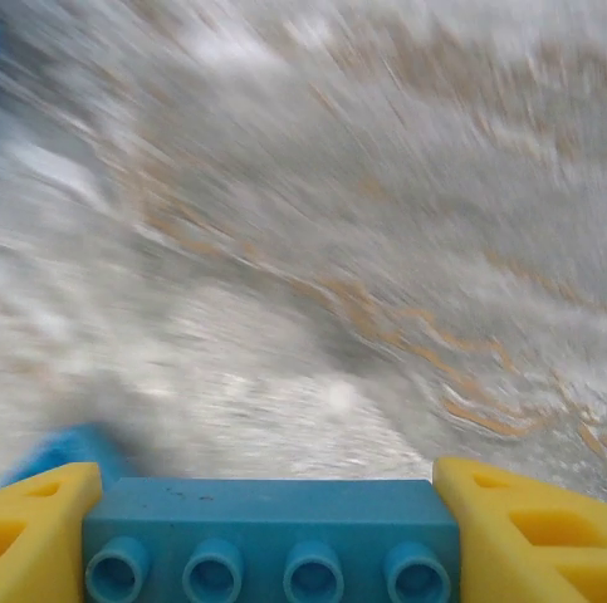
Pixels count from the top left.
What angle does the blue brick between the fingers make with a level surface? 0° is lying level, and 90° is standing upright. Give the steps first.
Ends: left (82, 530); right (461, 549)
Axis, right to left (right, down, forward): x=-1.00, y=-0.02, z=-0.02
Up: x=-0.03, y=-0.12, z=-0.99
Result: 3°
